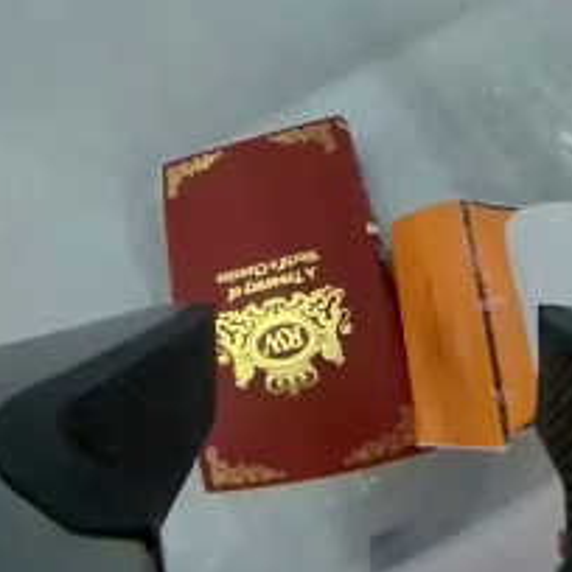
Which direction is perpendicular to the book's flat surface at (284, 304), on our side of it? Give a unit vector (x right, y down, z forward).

[-0.27, -0.08, -0.96]

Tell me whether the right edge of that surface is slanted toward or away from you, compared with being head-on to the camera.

Toward

